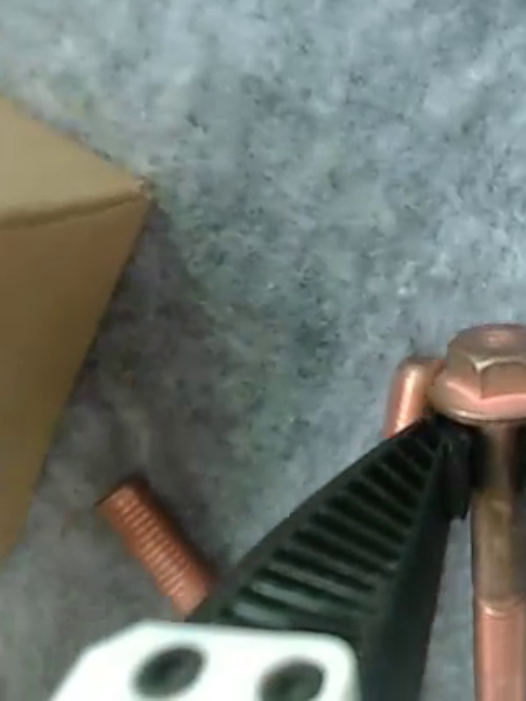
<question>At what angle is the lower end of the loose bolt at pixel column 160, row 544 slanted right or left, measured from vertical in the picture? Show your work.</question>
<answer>Ends: lower column 203, row 602; upper column 116, row 486
Result: Right by 37 deg.</answer>
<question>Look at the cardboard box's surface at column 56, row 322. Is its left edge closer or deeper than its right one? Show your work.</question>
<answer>Normal (right, down, forward): [0.83, 0.52, -0.20]
Result: Closer.</answer>
